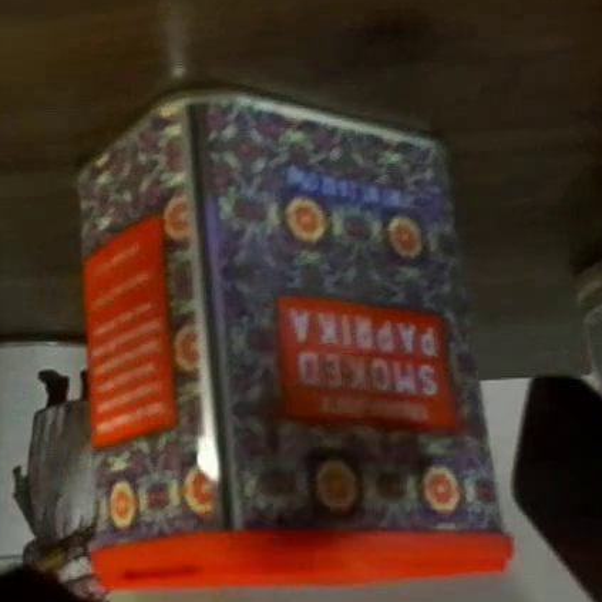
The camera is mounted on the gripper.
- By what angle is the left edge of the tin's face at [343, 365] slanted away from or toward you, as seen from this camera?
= 41° toward
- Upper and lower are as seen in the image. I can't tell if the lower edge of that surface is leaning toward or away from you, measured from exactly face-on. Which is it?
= toward
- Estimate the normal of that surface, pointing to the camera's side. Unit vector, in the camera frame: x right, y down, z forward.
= [0.60, -0.31, -0.74]
